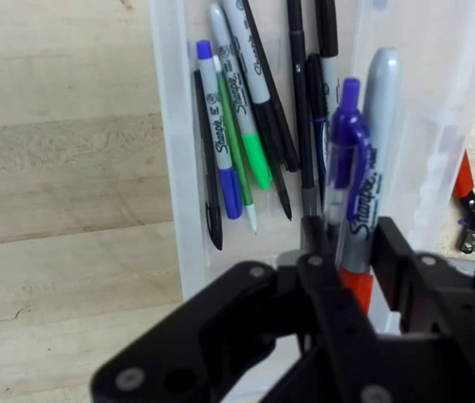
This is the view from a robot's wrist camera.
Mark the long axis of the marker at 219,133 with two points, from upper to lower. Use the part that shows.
201,40 and 236,218
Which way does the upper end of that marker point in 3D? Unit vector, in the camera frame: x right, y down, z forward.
(-0.15, -0.83, -0.53)
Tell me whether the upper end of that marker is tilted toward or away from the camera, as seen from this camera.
toward
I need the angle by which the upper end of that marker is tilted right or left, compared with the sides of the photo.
left by 11 degrees
